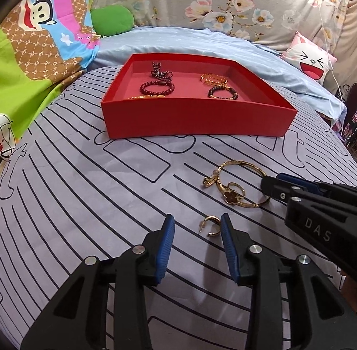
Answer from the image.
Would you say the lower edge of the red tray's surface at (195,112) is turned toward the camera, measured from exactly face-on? nope
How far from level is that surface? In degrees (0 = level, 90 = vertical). 89°
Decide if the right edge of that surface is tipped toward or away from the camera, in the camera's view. away from the camera
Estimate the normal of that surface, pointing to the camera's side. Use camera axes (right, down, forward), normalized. [0.13, 0.81, -0.56]
